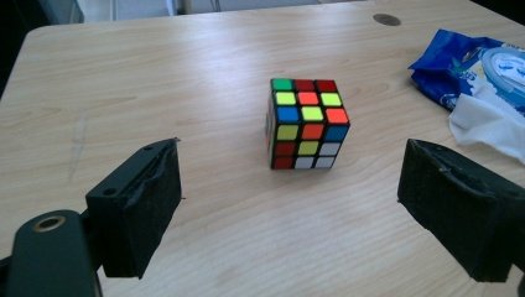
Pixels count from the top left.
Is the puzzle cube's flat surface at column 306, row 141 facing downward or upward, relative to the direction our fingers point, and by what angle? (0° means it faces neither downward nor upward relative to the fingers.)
29° down
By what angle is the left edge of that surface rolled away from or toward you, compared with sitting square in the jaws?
3° toward
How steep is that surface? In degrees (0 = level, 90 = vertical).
87°
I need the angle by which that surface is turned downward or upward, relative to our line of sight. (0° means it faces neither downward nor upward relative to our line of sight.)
46° down
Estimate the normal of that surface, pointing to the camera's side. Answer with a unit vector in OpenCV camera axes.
(0.06, 0.72, -0.69)
